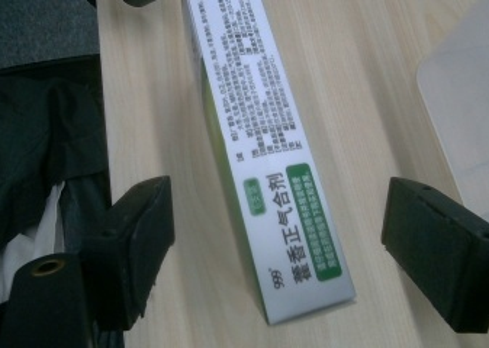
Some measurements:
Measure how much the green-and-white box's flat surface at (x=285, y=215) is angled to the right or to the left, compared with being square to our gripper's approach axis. right by 5°
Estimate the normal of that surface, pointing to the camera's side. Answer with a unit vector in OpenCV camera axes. [0.07, -0.21, -0.97]
